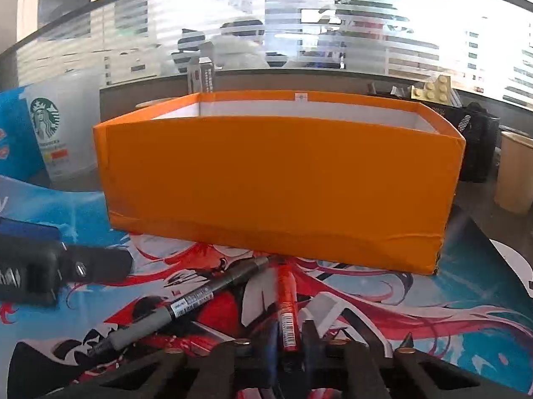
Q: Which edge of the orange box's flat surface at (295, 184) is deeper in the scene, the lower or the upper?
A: lower
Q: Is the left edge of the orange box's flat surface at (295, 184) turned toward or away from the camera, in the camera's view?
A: away
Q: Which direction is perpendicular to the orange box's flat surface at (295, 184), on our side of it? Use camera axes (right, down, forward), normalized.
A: x=-0.31, y=0.40, z=-0.87
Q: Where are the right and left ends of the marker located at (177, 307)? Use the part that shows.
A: (268, 258) and (89, 357)
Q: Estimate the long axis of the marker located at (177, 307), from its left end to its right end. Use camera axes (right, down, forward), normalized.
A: x=0.75, y=-0.30, z=0.60
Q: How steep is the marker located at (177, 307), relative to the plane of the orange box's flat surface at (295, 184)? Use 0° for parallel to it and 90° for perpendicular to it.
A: 60°
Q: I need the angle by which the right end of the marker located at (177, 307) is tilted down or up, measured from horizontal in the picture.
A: 29° up
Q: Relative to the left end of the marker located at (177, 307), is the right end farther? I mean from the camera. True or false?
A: true
